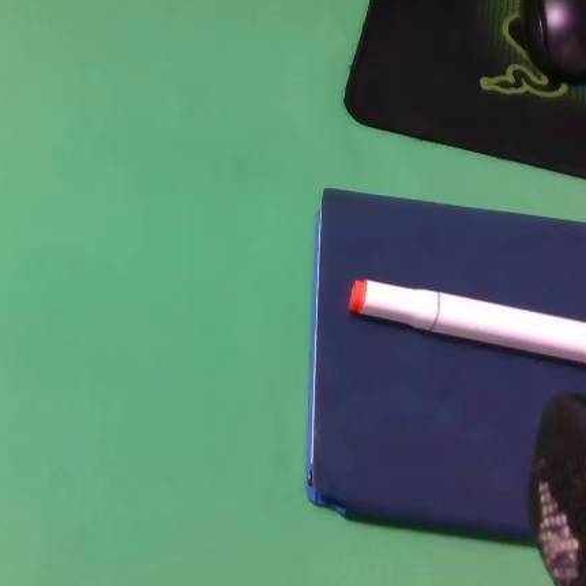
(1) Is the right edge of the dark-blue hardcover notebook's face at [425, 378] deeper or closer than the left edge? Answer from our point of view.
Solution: Deeper.
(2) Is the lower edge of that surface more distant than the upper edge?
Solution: No.
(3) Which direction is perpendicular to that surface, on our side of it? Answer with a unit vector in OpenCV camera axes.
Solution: x=0.16, y=-0.45, z=-0.88
